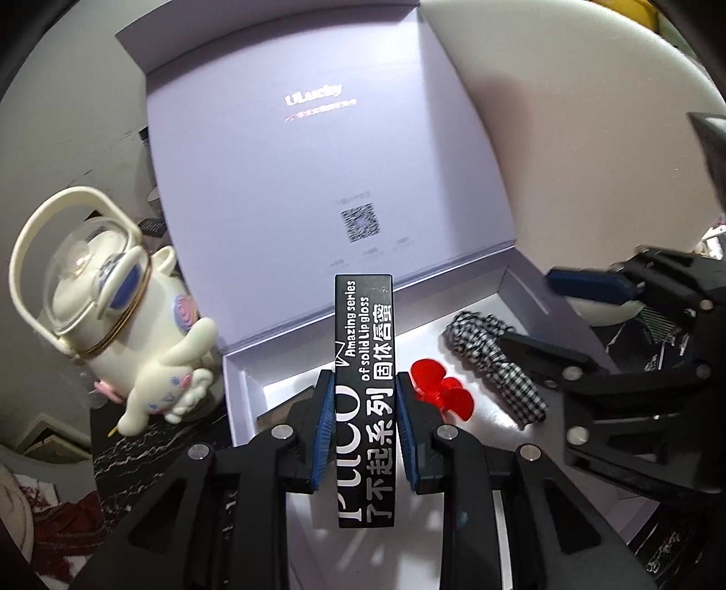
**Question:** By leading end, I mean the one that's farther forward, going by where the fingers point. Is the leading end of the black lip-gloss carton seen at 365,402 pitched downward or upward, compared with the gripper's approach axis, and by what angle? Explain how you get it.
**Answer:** Ends: upper 362,273; lower 367,528
Axis, lower to upper (right, down, forward): (-0.02, -0.92, 0.38)
Fingers: (-0.02, -0.22, 0.97)
Result: 55 degrees upward

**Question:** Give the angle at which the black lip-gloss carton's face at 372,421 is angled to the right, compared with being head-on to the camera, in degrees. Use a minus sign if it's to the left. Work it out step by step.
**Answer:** Normal (right, down, forward): (0.04, -0.40, -0.92)
Result: 4

